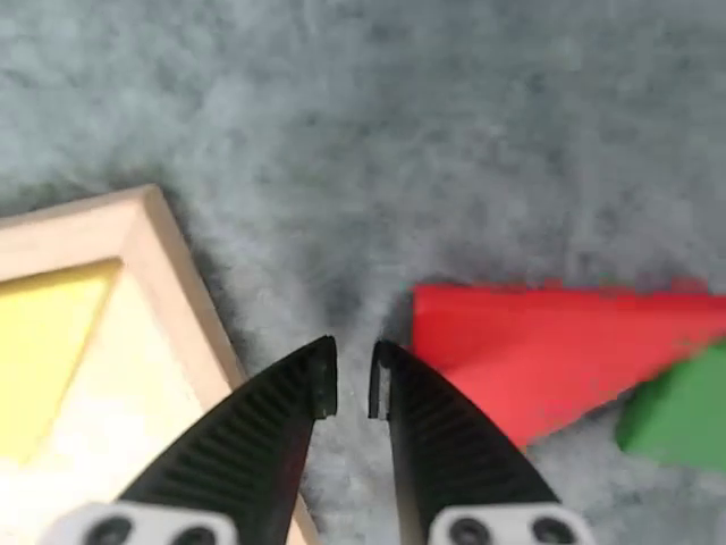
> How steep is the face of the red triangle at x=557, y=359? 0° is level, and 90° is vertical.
3°
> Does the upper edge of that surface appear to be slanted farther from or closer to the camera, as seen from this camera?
Closer
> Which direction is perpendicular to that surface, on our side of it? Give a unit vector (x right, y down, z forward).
x=-0.06, y=0.51, z=-0.86
